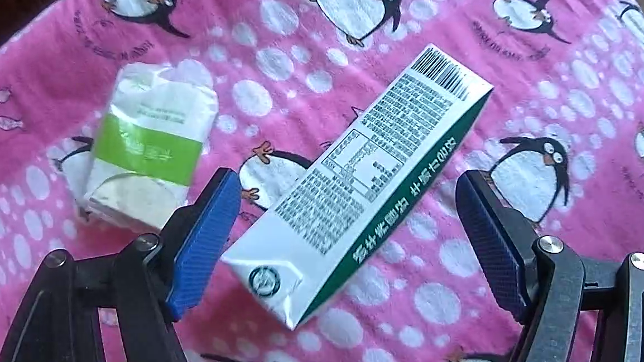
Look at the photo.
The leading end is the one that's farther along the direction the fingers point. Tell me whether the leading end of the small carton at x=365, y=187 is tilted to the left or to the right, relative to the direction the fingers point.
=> Right
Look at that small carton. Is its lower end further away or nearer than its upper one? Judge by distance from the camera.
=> Nearer
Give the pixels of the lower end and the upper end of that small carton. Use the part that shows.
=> x=256, y=300 and x=466, y=65
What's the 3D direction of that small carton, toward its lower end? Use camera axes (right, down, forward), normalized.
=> x=-0.68, y=0.72, z=-0.16
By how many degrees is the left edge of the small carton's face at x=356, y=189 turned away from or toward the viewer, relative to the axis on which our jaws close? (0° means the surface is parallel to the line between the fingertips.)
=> 5 degrees away
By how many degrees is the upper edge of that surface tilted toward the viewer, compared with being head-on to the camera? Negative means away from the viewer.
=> -18
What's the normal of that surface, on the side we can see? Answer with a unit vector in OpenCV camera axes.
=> x=-0.14, y=-0.34, z=-0.93
